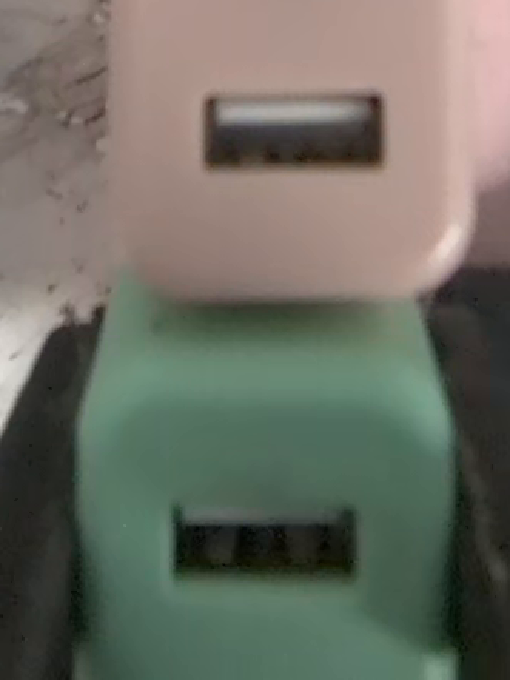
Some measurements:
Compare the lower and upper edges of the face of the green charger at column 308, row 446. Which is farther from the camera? Lower
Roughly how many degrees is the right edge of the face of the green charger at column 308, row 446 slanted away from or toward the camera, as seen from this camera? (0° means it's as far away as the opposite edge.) Away by 4°
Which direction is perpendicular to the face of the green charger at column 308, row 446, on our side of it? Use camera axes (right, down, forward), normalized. x=0.01, y=0.46, z=-0.89
